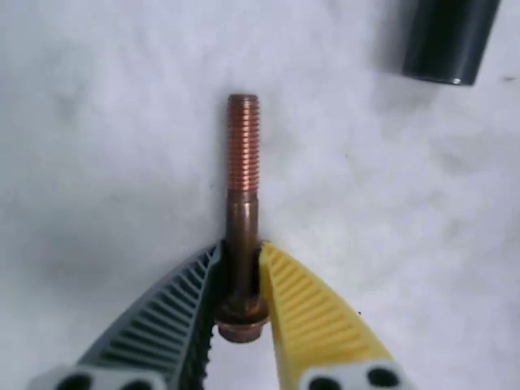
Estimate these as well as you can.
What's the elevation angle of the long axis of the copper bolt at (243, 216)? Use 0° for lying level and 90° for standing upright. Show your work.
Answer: Ends: lower (241, 342); upper (244, 94)
Axis, upper to lower (right, down, forward): (-0.03, 0.96, 0.29)
Up: (-0.02, 0.33, -0.94)
Result: 2 degrees
